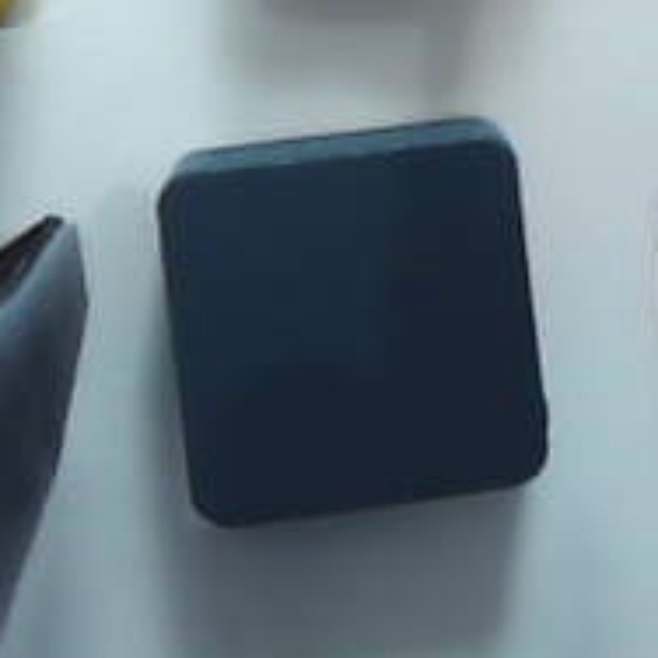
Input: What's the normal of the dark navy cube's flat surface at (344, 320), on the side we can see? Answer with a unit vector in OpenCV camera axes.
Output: [-0.05, 0.25, -0.97]
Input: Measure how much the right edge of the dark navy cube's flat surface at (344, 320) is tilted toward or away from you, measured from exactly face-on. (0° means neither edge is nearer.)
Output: Toward by 2°.
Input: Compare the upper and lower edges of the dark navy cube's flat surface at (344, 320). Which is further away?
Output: Lower.
